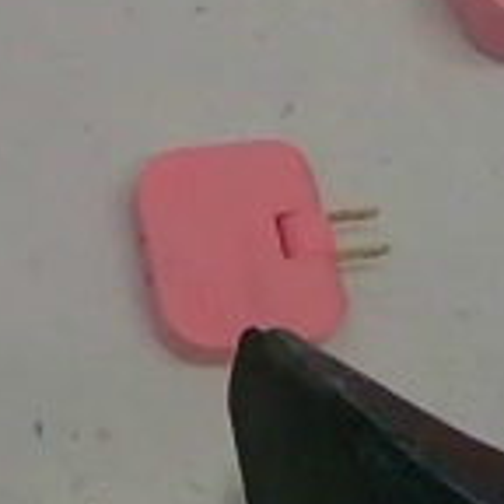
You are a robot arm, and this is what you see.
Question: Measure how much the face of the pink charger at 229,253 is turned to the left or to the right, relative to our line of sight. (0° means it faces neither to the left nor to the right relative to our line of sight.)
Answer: 14° to the right.

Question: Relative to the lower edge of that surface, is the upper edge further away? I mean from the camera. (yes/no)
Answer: Yes.

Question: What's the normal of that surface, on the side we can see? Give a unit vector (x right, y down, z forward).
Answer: x=0.24, y=-0.37, z=-0.90

